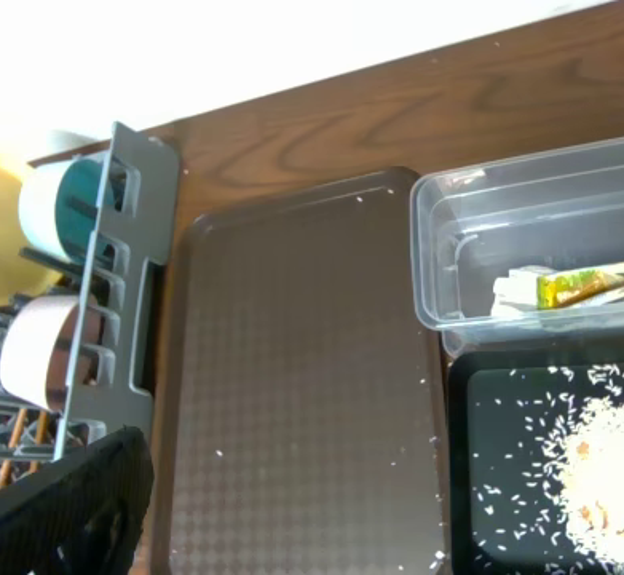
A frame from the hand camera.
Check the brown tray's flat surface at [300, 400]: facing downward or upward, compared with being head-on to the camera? Up.
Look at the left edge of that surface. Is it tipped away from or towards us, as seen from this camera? Away.
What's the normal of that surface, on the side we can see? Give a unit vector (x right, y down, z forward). x=-0.44, y=-0.32, z=-0.84
